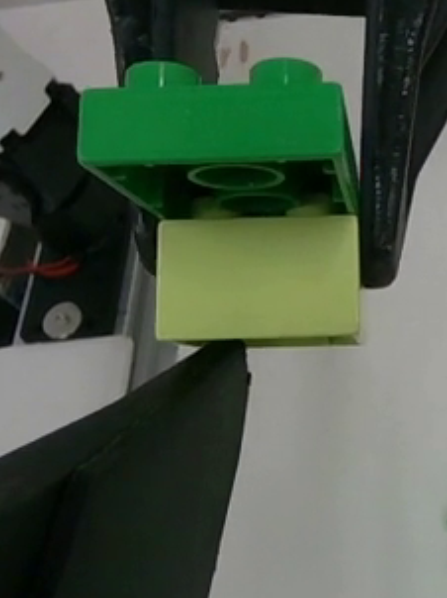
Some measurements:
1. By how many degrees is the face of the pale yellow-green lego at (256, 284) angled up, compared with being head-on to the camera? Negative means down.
0
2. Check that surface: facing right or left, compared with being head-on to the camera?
left
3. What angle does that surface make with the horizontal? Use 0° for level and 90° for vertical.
31°
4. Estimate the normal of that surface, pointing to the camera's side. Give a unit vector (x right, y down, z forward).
[-0.26, 0.02, -0.96]
